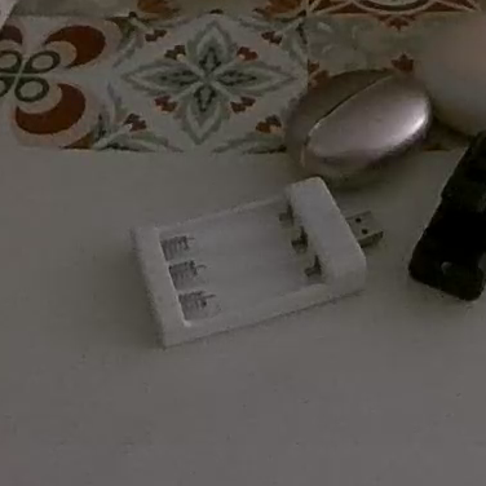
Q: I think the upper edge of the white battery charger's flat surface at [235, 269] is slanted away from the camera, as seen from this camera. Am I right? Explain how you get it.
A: Normal (right, down, forward): x=0.04, y=-0.58, z=-0.81
Result: yep
